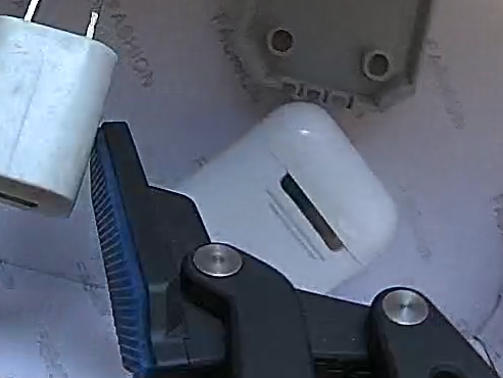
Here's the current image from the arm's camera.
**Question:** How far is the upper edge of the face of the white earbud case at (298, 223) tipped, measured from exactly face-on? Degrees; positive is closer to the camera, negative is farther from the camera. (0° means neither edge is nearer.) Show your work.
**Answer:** Normal (right, down, forward): (-0.03, 0.28, -0.96)
Result: 19

